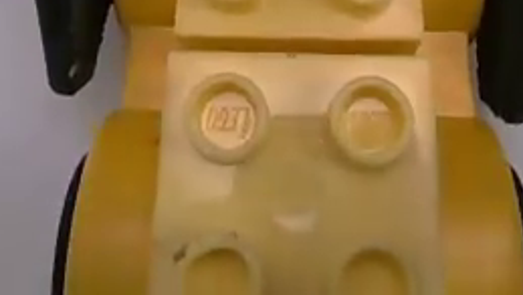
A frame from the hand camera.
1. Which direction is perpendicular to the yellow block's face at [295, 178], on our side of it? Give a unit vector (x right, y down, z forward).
[-0.01, -0.11, -0.99]
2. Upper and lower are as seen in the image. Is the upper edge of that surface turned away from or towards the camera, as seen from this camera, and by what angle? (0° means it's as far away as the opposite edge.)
4 deg away
